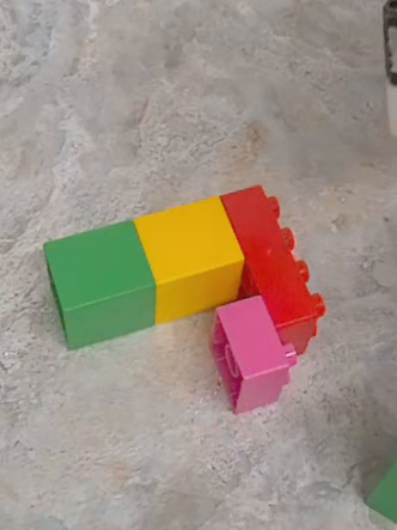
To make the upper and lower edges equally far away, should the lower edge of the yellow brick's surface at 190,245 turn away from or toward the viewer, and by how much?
Turn it away from the viewer by 33°.

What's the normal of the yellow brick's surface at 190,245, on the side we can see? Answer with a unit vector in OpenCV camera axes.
[0.05, -0.52, -0.85]

